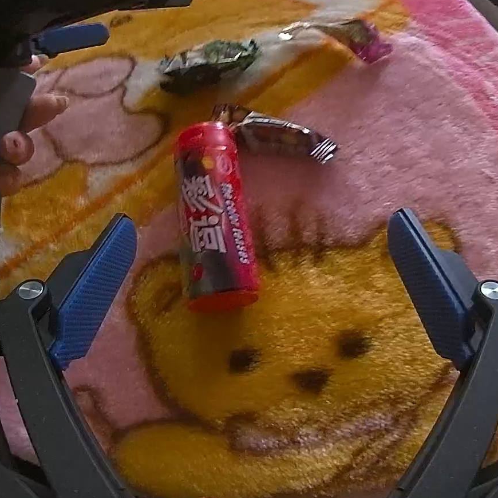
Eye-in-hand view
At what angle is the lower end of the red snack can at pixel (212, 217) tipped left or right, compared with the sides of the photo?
right by 7°
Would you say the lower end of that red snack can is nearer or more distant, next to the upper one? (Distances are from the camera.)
nearer
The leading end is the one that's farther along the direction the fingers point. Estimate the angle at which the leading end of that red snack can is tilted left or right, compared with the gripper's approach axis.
left by 12°
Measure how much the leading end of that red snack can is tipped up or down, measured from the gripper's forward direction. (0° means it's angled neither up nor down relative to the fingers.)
up by 34°
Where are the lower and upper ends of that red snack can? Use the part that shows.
(224, 311) and (202, 122)
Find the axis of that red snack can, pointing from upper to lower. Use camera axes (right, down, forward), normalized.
(0.15, 0.92, -0.36)
